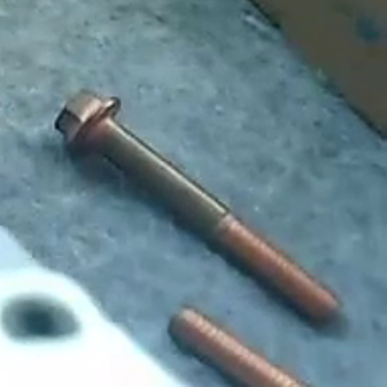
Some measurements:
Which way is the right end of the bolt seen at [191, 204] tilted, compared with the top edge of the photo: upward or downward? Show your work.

Ends: right [335, 318]; left [65, 104]
Result: Down

